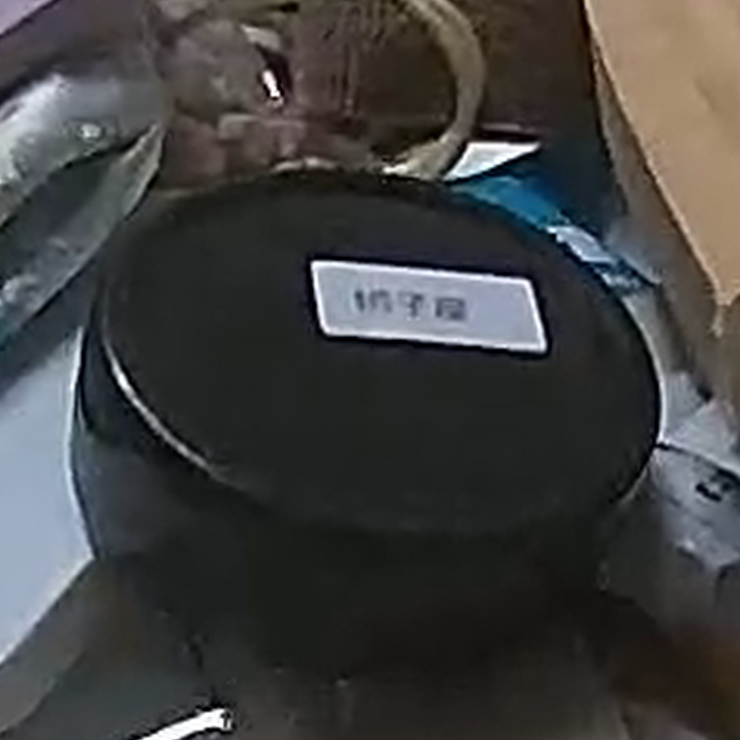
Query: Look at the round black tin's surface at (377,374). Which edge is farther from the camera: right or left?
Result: right
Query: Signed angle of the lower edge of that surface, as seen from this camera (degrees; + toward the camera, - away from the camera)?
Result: 47
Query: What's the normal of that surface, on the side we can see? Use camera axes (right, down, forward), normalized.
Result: x=0.20, y=-0.72, z=-0.66
